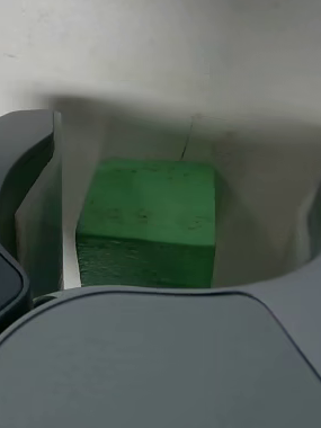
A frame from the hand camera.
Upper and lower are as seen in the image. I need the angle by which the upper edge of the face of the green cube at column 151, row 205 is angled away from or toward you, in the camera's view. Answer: 49 degrees away
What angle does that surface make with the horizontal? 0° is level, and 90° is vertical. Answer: 90 degrees
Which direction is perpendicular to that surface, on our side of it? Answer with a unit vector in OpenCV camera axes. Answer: (0.05, -0.75, -0.66)
